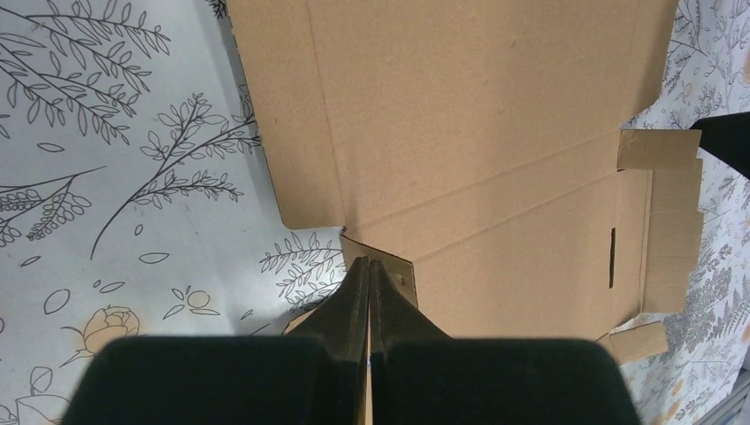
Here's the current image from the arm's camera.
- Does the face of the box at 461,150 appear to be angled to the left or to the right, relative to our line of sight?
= Right.
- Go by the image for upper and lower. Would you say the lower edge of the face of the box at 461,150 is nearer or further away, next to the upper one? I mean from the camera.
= Further away.
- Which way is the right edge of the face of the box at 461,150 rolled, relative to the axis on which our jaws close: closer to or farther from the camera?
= Farther.
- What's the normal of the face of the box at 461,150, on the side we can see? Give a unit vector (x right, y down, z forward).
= x=0.46, y=0.27, z=-0.84
